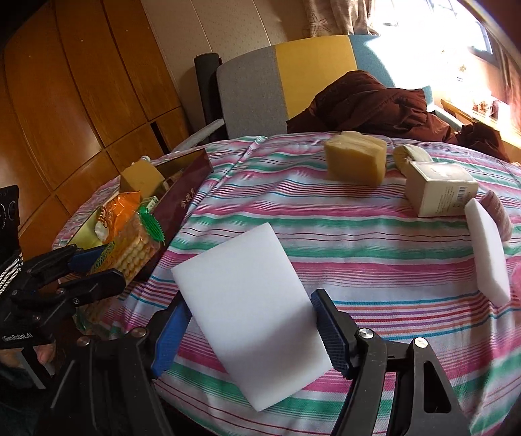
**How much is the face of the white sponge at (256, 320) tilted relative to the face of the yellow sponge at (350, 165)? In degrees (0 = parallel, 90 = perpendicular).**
77 degrees

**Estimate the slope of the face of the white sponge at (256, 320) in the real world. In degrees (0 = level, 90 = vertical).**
38 degrees

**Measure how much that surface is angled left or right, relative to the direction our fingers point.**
5 degrees right

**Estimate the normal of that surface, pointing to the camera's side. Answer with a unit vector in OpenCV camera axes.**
x=0.12, y=-0.33, z=-0.94

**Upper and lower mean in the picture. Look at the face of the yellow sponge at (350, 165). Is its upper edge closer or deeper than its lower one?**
closer

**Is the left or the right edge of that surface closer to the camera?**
right

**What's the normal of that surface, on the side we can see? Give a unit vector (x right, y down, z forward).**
x=-0.50, y=0.67, z=-0.55

